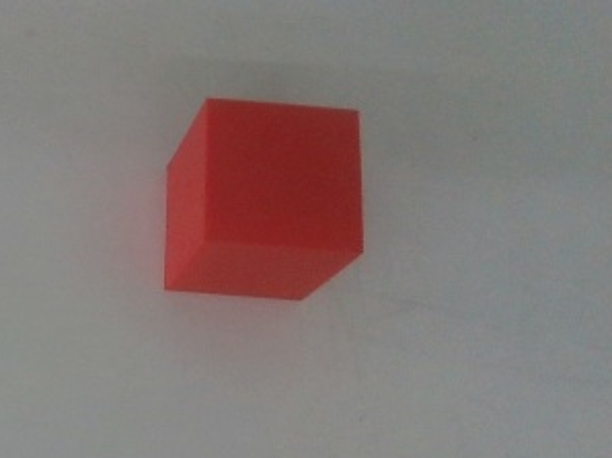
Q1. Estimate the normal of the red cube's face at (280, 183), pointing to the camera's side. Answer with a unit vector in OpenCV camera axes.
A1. [0.32, -0.35, -0.88]

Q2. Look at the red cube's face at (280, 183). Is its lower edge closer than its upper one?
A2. Yes

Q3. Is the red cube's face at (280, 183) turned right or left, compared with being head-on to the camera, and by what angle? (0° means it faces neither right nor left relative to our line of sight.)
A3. Right by 19°

